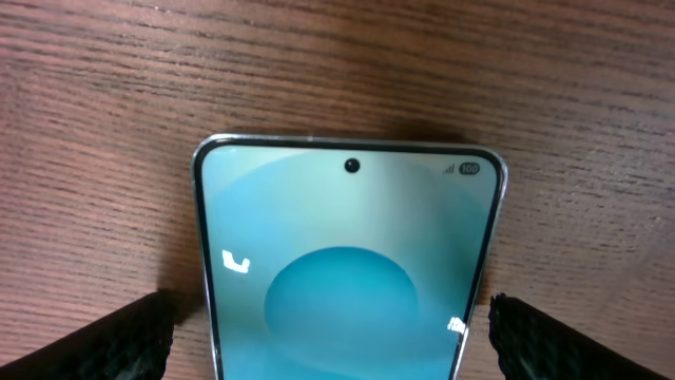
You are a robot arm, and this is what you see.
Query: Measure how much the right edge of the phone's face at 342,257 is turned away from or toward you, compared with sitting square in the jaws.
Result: Away by 2 degrees
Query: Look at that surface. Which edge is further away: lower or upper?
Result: Lower
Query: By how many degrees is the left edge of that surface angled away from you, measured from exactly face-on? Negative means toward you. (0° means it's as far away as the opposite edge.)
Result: -3
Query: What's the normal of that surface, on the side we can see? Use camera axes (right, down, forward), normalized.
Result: [0.03, 0.35, -0.94]
